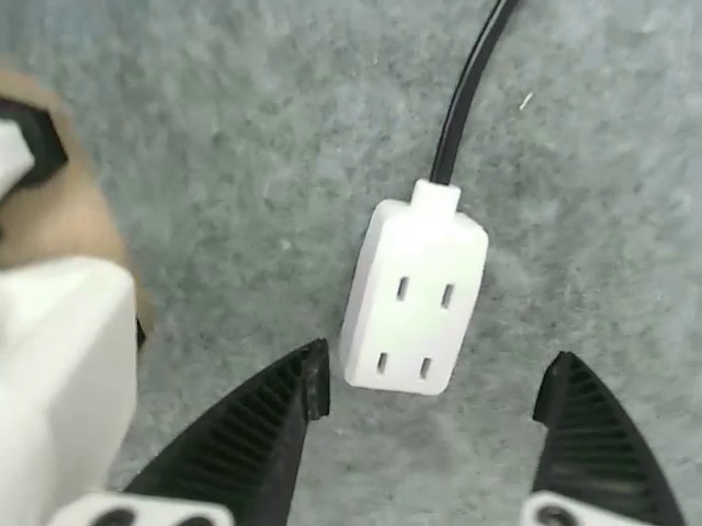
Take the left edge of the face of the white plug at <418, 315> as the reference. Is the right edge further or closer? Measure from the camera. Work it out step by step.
Normal (right, down, forward): x=0.10, y=0.38, z=-0.92
Result: Further
